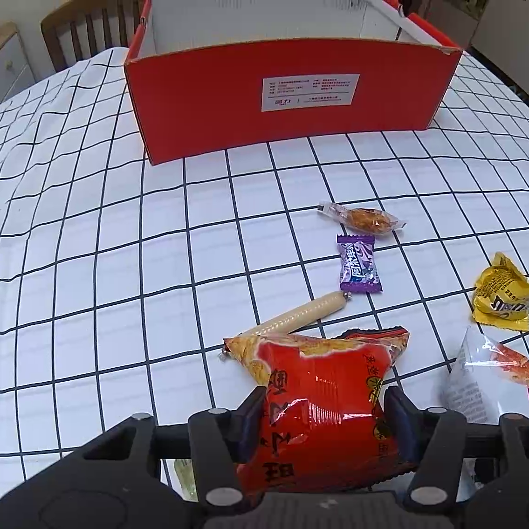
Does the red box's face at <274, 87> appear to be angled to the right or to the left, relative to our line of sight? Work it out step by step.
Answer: Normal (right, down, forward): x=0.24, y=0.87, z=-0.43
Result: to the right
